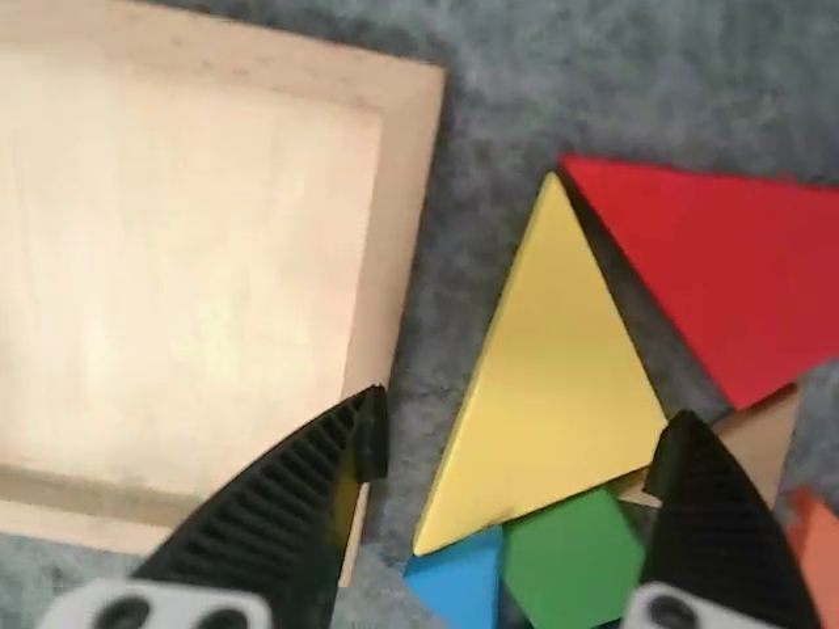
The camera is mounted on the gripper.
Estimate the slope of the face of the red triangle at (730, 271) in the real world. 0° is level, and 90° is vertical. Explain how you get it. Normal (right, down, forward): [-0.02, 0.33, -0.94]
Up: [-0.02, 0.37, -0.93]
Result: 2 deg.
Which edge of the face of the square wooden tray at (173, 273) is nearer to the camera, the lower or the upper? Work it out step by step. Normal (right, down, forward): [-0.02, 0.36, -0.93]
Result: The upper edge.
